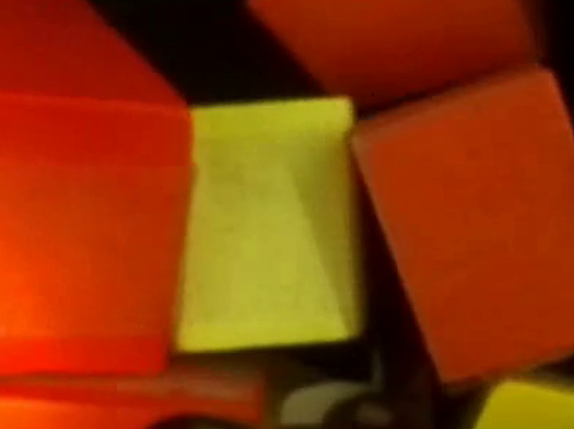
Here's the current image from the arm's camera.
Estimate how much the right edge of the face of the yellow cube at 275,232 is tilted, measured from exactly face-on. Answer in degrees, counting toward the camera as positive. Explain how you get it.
Normal (right, down, forward): x=-0.06, y=0.07, z=-1.00
Result: 4
